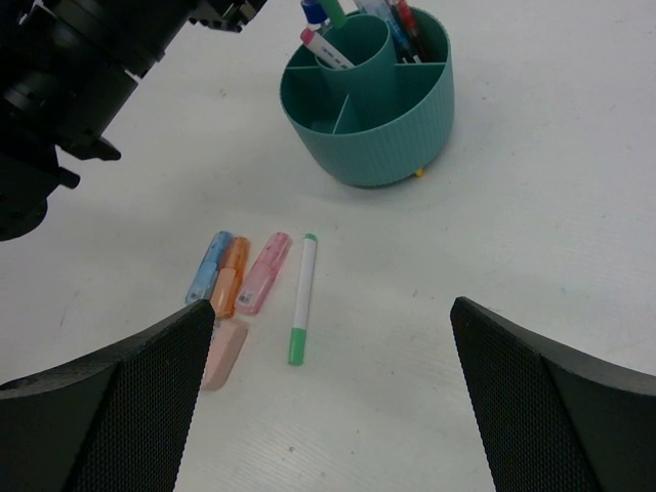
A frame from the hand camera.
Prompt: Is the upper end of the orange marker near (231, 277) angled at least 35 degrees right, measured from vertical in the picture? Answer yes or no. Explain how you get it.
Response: Ends: upper (243, 237); lower (218, 317)
Result: No

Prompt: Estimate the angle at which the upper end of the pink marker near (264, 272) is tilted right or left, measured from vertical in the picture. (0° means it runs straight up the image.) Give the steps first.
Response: Ends: upper (284, 233); lower (243, 313)
Result: Right by 27 degrees

